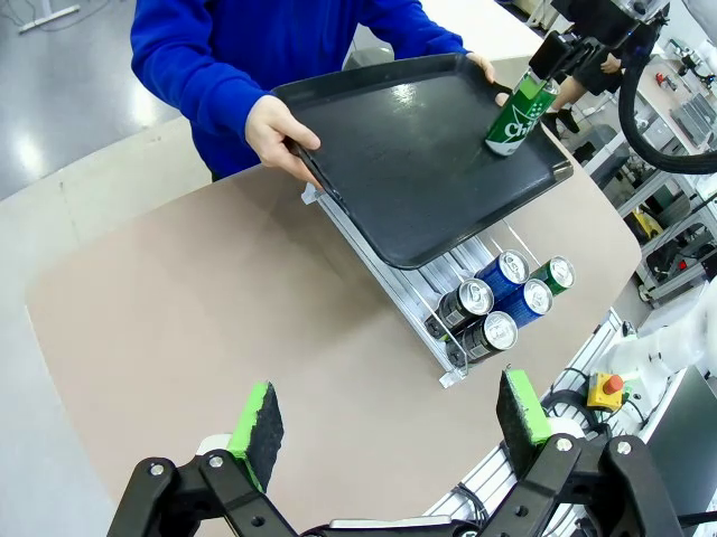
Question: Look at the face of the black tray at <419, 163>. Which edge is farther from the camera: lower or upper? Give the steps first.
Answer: Normal (right, down, forward): [0.26, -0.40, -0.88]
Result: Upper.

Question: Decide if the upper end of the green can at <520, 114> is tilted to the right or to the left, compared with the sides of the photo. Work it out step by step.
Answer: Ends: upper <546, 77>; lower <494, 152>
Result: Right.

